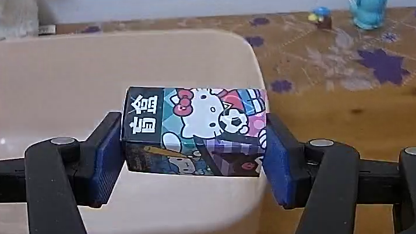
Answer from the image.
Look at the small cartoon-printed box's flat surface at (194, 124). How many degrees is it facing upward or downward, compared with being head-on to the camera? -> 37° upward
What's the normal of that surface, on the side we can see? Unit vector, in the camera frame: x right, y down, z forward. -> (0.03, -0.61, -0.79)
